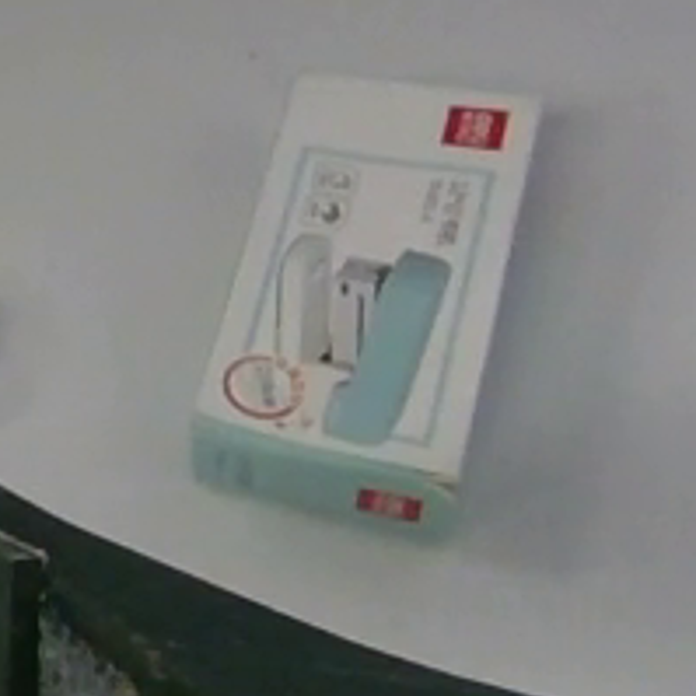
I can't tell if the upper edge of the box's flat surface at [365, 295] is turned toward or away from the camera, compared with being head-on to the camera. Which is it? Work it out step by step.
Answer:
Normal (right, down, forward): x=0.09, y=-0.50, z=-0.86
Result: Away from the camera
